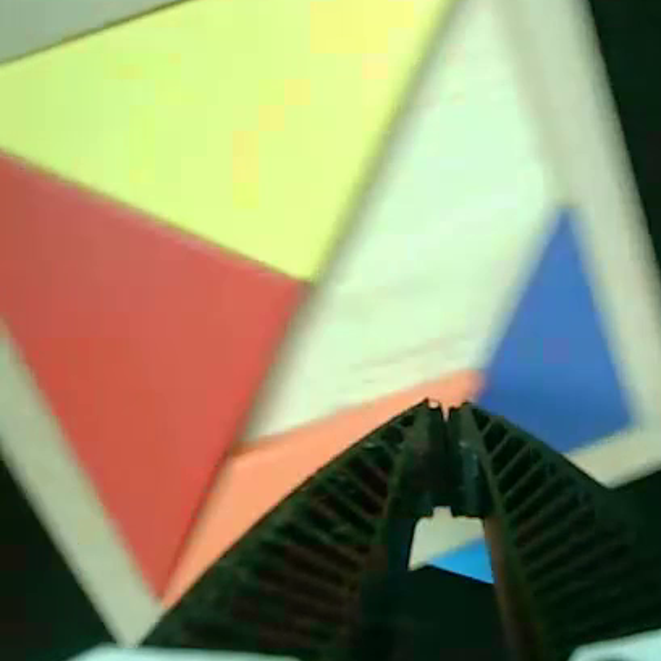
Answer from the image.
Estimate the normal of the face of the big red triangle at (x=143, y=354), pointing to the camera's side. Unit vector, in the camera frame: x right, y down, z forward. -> (-0.07, 0.22, -0.97)
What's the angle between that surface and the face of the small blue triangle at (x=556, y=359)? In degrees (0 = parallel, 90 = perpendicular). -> 0 degrees
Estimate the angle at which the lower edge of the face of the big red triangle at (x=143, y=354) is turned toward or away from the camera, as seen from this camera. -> away by 15 degrees
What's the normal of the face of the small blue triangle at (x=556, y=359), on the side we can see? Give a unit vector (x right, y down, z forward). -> (-0.07, 0.23, -0.97)
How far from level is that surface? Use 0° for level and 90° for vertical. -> 1 degree
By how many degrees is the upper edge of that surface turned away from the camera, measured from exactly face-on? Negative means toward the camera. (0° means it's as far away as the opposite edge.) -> -16
